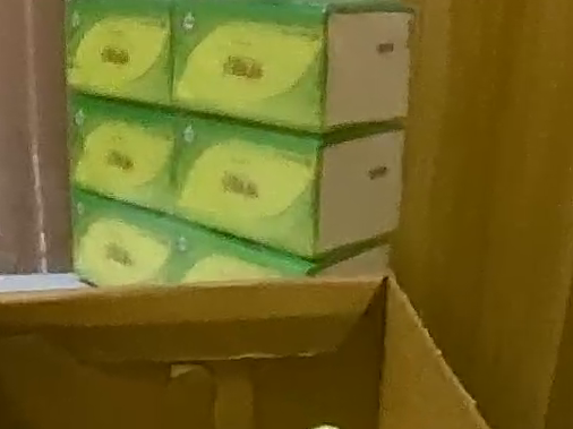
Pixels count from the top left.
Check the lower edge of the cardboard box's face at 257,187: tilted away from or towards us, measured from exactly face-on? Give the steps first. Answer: Normal (right, down, forward): [-0.65, 0.18, -0.74]
Result: away from us
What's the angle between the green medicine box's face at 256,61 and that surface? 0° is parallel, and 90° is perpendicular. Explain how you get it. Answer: Normal (right, down, forward): [-0.64, 0.18, -0.75]
Other normal: [-0.65, 0.18, -0.74]
Result: 1 degree
